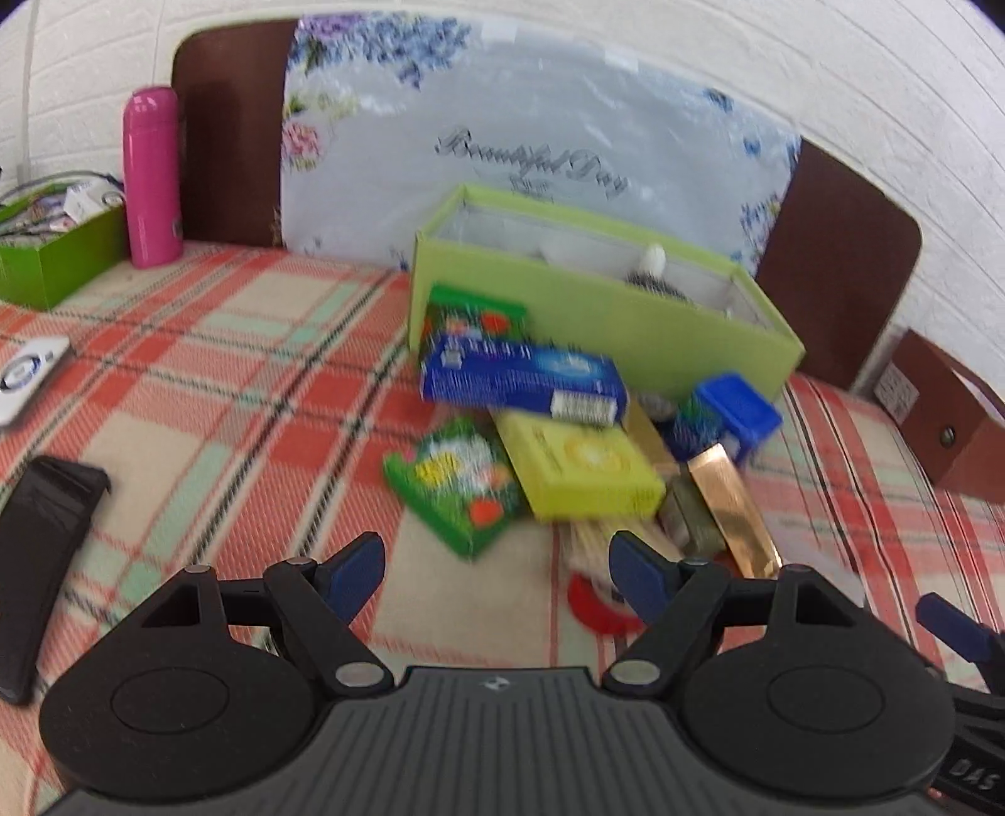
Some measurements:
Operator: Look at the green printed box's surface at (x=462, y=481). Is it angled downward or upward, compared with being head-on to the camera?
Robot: Upward.
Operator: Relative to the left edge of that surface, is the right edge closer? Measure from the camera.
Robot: No.
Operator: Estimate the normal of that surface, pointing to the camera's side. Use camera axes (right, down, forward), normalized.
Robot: [0.22, -0.73, -0.65]
